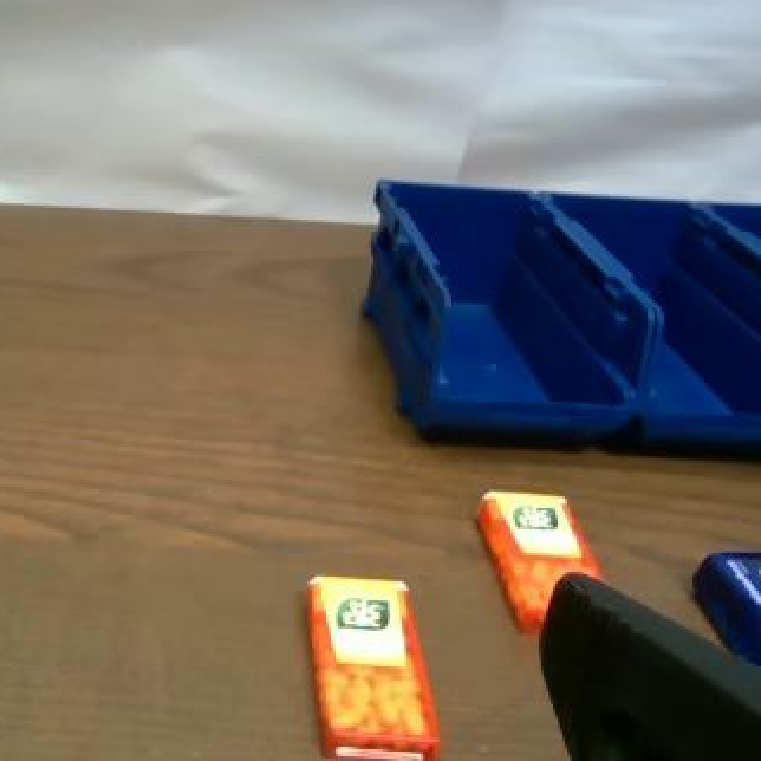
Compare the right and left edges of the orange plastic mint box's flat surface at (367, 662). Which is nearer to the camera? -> left
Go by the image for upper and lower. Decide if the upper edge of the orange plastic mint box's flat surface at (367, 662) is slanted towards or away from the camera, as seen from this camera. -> away
